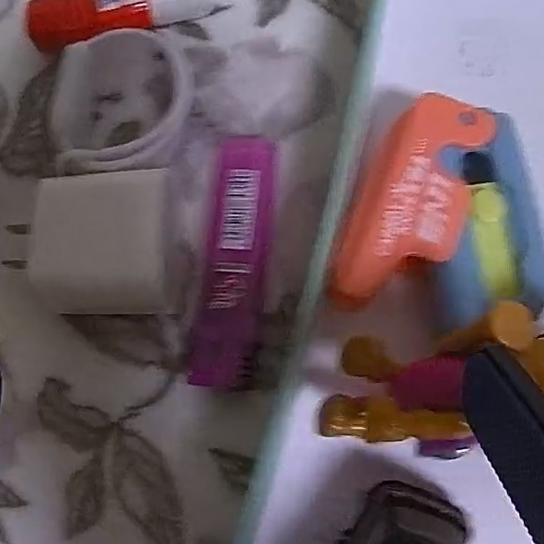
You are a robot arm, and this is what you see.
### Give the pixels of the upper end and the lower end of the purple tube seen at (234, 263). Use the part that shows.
(252, 136) and (216, 390)

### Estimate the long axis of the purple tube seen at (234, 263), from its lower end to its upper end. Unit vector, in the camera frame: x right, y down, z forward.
[0.11, -0.96, 0.25]

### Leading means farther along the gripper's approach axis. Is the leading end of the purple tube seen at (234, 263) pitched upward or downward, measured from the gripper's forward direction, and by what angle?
Upward by 52 degrees.

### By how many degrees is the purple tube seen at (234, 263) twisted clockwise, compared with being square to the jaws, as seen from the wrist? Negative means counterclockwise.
10

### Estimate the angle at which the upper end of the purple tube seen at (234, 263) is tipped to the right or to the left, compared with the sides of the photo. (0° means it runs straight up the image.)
To the right by 8 degrees.

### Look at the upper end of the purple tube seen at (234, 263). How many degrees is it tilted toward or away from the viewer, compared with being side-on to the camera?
Away from the viewer by 16 degrees.

